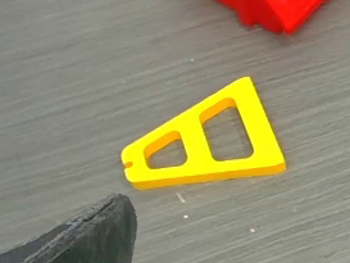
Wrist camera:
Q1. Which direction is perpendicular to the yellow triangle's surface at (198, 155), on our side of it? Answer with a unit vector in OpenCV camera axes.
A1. x=-0.26, y=-0.53, z=-0.81

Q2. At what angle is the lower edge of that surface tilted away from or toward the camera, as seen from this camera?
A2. Toward by 30°.

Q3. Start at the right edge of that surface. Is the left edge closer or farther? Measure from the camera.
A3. Farther.

